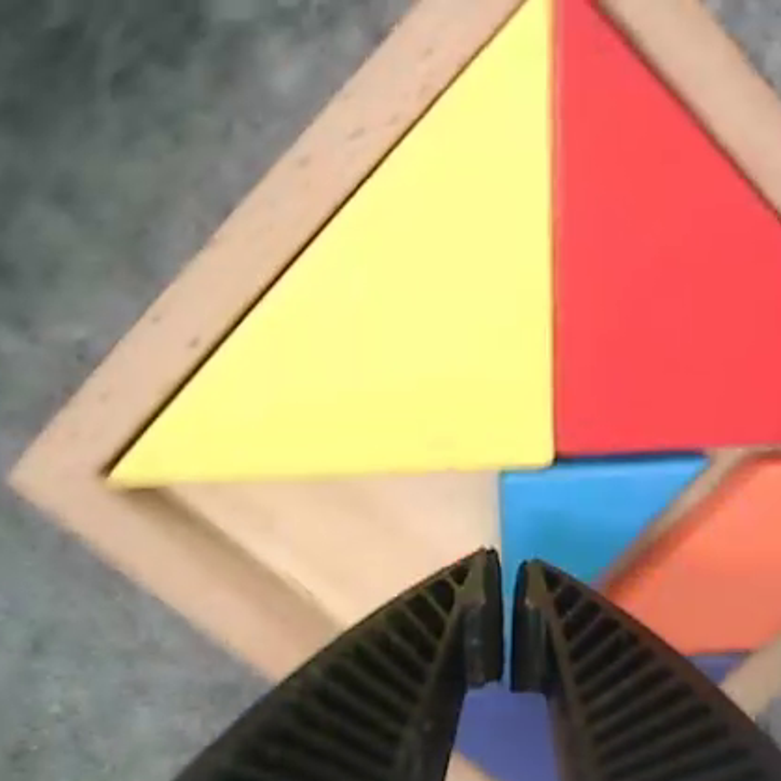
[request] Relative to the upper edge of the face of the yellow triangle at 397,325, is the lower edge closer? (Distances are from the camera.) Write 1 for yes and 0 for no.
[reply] 0
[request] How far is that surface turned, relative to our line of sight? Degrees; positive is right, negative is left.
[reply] -5
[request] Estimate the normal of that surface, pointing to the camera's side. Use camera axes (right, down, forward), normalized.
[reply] [-0.09, 0.23, -0.97]
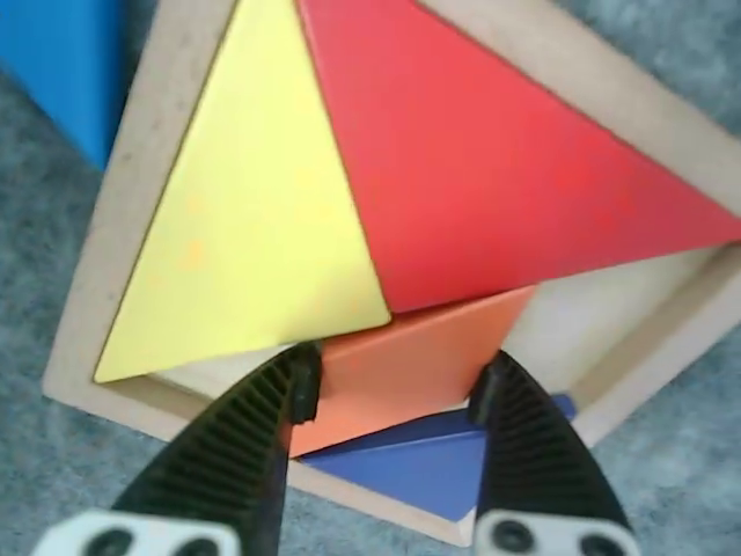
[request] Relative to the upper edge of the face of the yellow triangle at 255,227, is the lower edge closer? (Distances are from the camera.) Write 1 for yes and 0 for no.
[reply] 0
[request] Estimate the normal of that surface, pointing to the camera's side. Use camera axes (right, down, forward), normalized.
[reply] [-0.03, 0.56, -0.83]
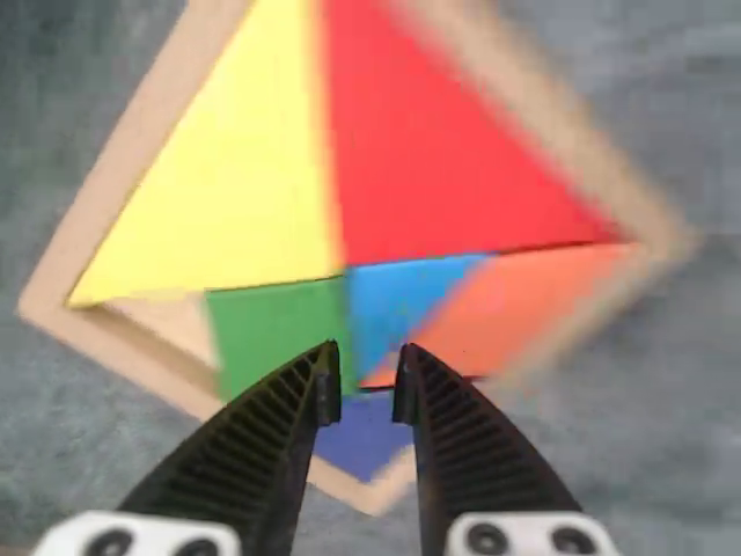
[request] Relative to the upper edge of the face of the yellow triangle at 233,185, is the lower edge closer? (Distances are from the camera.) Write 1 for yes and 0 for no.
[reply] 0
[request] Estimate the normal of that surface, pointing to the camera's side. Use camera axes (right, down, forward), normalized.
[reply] [0.03, 0.45, -0.89]
